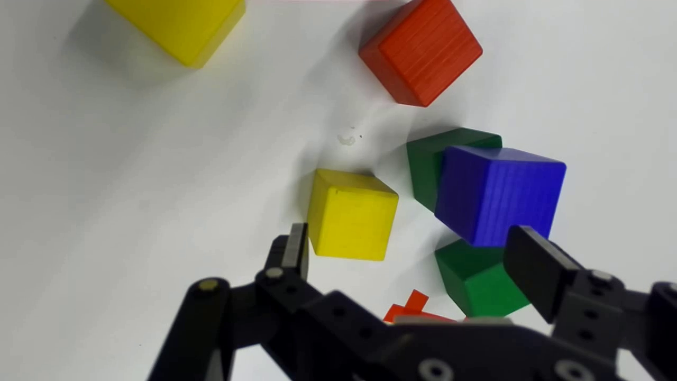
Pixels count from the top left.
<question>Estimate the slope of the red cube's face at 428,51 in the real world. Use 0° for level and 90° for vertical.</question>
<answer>1 deg</answer>
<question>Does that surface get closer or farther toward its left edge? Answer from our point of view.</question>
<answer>Closer</answer>
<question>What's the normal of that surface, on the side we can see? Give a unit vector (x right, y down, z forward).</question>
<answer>x=0.22, y=0.29, z=-0.93</answer>
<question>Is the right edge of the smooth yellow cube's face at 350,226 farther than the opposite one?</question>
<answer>Yes</answer>
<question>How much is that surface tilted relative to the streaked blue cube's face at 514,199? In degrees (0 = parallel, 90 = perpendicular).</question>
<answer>2 deg</answer>
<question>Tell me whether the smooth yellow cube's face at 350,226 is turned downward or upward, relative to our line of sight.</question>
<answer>Downward</answer>
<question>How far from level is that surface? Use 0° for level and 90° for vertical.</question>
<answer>0 deg</answer>
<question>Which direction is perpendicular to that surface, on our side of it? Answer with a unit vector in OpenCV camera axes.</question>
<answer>x=0.21, y=0.29, z=-0.93</answer>
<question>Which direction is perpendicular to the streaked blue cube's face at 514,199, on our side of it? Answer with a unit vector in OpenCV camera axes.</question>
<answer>x=0.22, y=0.33, z=-0.92</answer>
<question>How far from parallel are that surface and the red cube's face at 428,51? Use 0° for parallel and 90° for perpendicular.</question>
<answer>3 deg</answer>
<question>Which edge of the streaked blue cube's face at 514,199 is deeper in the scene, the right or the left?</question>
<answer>The right edge</answer>
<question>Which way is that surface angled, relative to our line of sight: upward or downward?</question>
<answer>Downward</answer>
